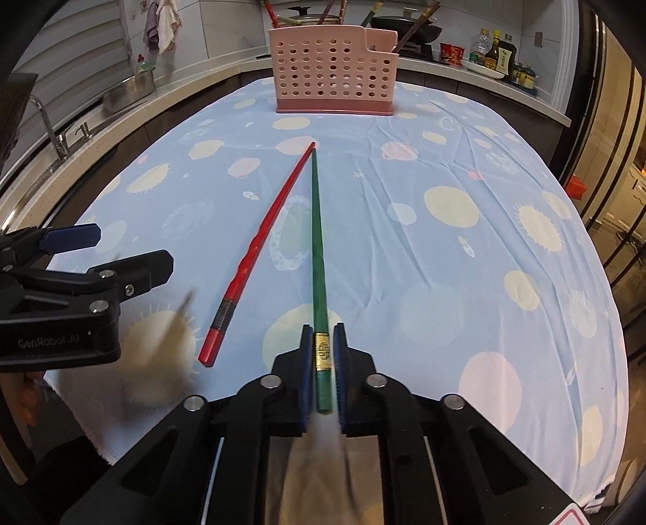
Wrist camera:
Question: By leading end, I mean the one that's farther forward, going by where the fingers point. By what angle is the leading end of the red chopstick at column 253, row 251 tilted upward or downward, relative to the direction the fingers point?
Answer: Upward by 40°

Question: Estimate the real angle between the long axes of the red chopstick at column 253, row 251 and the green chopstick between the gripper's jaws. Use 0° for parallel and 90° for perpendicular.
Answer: 15°

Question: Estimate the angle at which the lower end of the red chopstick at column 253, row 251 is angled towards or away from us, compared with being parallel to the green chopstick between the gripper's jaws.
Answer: Away from us by 6°

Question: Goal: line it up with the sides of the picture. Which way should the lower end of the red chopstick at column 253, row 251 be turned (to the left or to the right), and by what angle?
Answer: Turn it to the right by 26°

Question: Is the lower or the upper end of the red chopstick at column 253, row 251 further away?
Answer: The upper end

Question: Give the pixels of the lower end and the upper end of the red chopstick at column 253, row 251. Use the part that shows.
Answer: column 204, row 365 and column 314, row 142

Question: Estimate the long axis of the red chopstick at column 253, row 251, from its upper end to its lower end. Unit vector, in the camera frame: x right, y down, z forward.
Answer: [-0.22, 0.78, -0.59]

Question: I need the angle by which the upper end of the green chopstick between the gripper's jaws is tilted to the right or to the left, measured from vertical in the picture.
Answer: To the left by 3°

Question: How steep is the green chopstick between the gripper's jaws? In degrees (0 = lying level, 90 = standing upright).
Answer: 1°

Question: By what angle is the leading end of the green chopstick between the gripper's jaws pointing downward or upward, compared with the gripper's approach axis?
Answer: Upward by 39°

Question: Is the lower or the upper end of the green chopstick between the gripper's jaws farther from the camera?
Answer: The upper end

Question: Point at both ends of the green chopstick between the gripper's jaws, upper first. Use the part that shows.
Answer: column 314, row 148 and column 325, row 413

